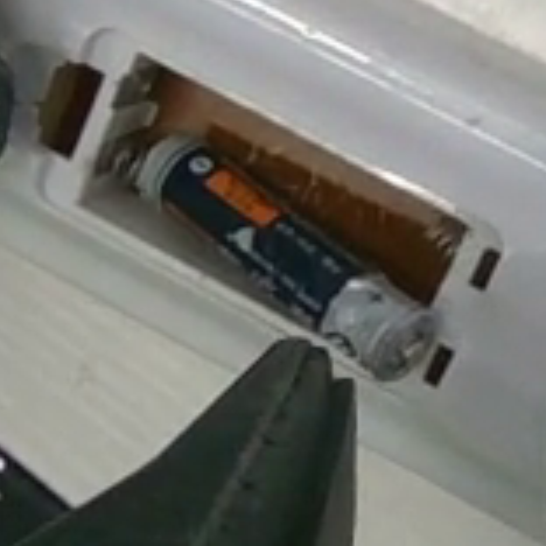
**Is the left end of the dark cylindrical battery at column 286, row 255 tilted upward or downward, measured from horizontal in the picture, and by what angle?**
39° up

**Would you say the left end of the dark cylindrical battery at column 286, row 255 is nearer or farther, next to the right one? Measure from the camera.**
farther

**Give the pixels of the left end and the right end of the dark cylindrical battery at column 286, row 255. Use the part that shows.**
column 150, row 145 and column 420, row 364

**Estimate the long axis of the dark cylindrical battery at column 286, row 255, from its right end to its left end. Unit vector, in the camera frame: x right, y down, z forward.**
(-0.73, -0.60, 0.33)

